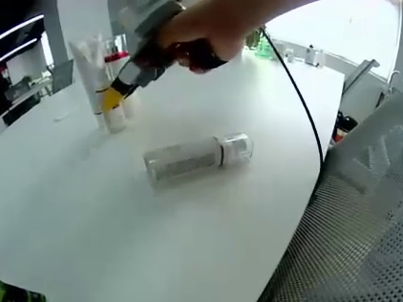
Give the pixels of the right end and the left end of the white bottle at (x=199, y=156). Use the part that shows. (x=253, y=146) and (x=146, y=168)
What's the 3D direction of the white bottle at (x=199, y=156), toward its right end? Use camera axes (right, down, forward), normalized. x=0.94, y=-0.19, z=0.28
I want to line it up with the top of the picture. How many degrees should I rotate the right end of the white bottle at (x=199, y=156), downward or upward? turn it 12 deg down
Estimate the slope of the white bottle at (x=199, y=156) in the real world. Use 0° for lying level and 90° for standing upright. 1 deg
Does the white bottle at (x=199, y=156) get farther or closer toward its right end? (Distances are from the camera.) farther
